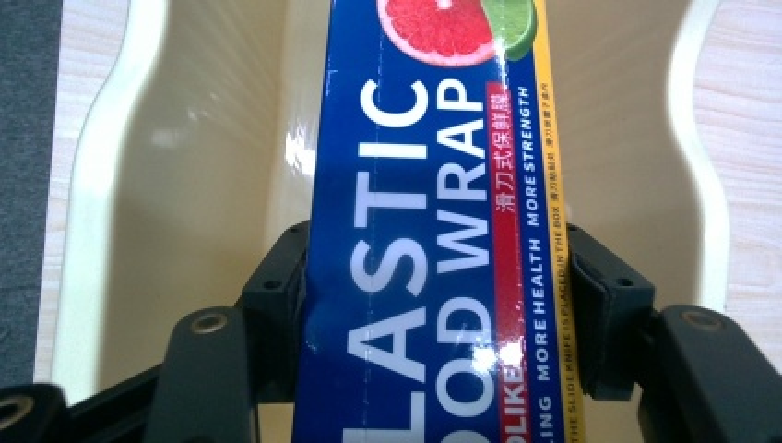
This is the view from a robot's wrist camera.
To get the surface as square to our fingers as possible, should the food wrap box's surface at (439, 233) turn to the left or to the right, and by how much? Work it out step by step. Normal (right, down, forward): [0.03, -0.27, -0.96]
Fingers: [0.00, -0.30, 0.95]
Result: Turn it 2° to the left.
